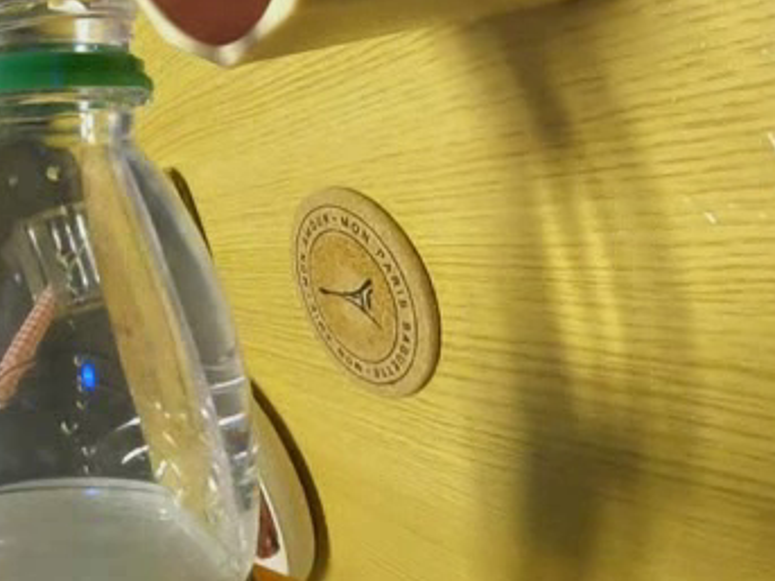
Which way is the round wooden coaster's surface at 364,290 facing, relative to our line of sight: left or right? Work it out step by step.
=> Normal (right, down, forward): (-0.79, 0.24, -0.57)
Result: Left
